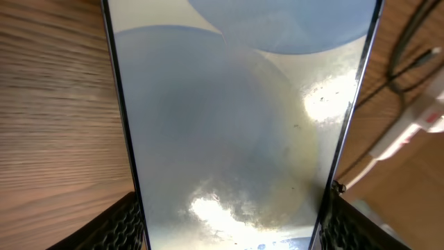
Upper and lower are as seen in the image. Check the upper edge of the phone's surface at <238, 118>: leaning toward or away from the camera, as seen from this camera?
toward

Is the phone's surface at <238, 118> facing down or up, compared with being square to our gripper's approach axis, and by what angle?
up by 3°

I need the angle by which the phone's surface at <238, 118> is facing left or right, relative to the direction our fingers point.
left by 1°

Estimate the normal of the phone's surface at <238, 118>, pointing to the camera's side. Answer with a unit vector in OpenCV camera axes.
[-0.02, 0.40, -0.92]

